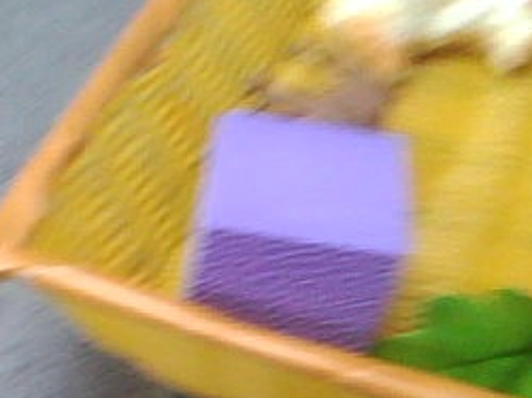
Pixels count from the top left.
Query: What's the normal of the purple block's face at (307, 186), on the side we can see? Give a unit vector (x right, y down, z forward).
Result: x=0.17, y=-0.76, z=-0.63
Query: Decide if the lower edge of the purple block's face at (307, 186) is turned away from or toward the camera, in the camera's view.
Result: Toward the camera.
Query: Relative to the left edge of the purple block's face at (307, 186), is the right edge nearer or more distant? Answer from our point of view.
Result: More distant.
